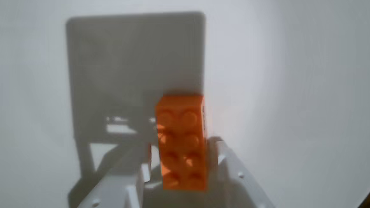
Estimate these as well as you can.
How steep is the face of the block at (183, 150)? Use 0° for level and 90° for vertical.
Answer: 5°
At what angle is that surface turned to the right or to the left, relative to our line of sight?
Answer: 10° left
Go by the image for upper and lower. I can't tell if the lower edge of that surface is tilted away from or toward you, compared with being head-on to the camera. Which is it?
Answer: away
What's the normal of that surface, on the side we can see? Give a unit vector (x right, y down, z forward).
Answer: [-0.14, 0.26, -0.96]
